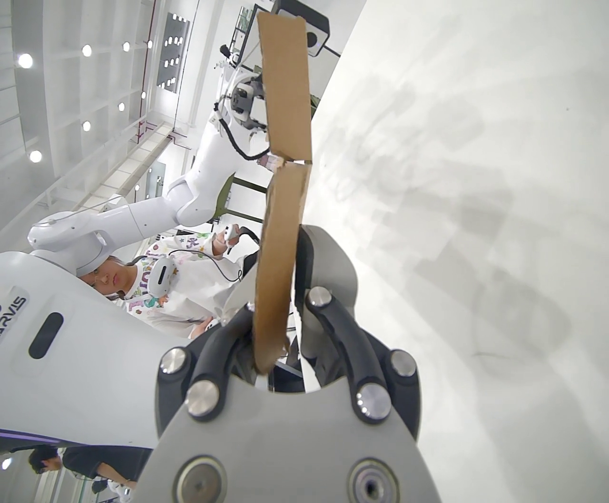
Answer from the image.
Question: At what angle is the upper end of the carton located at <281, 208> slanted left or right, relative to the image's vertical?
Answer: Right by 5 degrees

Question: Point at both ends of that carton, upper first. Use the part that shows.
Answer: <299, 16> and <268, 373>

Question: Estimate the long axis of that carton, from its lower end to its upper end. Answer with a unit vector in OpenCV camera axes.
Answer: (0.08, -1.00, -0.04)

